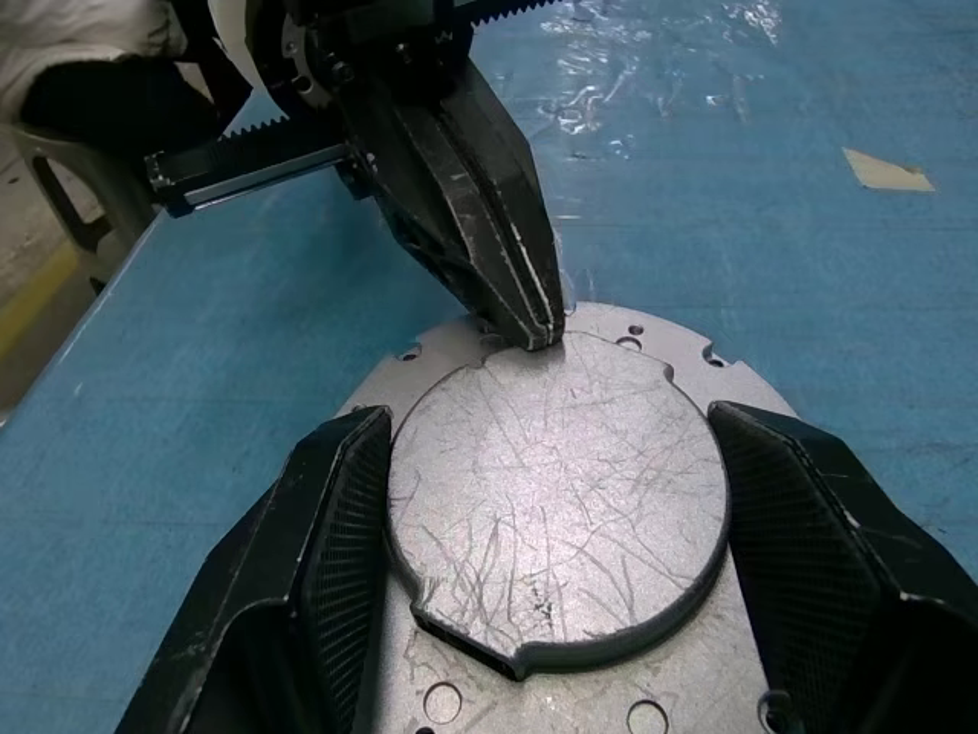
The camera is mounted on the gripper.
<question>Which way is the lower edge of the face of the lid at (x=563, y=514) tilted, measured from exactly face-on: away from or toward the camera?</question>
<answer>toward</answer>
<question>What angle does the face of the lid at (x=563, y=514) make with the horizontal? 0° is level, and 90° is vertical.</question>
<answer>3 degrees</answer>
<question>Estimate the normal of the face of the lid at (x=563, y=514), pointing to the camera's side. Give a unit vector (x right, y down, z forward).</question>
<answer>(-0.05, -0.70, -0.71)</answer>
